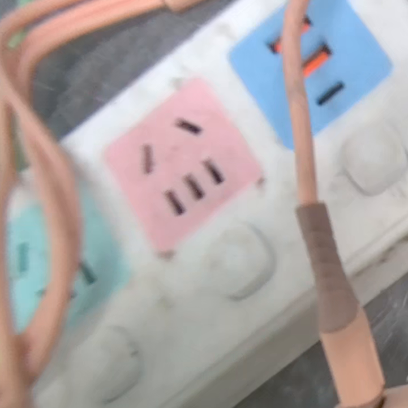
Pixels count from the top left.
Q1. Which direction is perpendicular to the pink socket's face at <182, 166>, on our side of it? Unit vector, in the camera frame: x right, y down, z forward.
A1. [-0.58, -0.35, -0.73]

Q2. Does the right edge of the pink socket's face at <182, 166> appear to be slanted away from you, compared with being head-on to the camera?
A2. No

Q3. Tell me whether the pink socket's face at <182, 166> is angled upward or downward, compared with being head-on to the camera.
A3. Up

